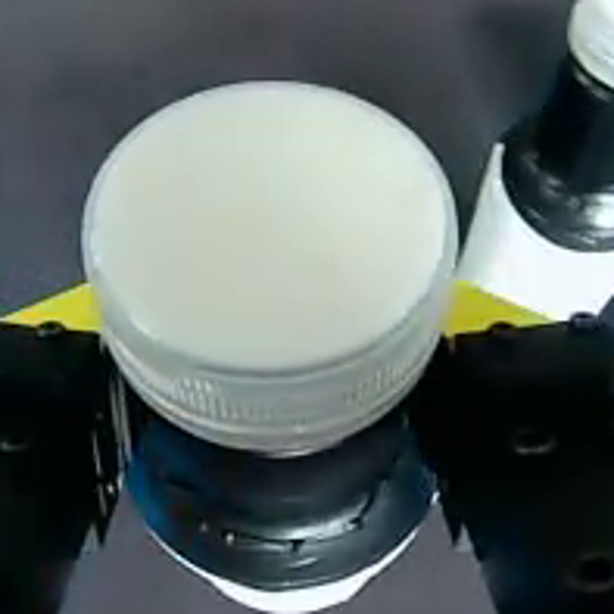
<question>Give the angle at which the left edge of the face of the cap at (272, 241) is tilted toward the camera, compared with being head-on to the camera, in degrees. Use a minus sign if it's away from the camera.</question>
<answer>-3</answer>
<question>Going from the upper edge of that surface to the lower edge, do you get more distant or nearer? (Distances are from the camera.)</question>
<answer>Nearer.</answer>
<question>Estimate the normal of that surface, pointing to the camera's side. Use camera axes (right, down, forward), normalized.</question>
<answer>[0.00, -0.33, -0.94]</answer>
